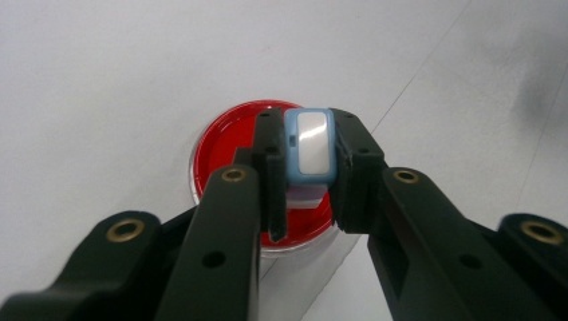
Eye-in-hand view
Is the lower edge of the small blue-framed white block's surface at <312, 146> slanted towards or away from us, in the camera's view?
towards us
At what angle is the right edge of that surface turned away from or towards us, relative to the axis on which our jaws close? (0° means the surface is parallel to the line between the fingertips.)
towards us by 2°
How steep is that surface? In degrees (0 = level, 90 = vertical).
15°
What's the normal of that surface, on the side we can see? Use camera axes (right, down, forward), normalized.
[-0.03, -0.28, -0.96]
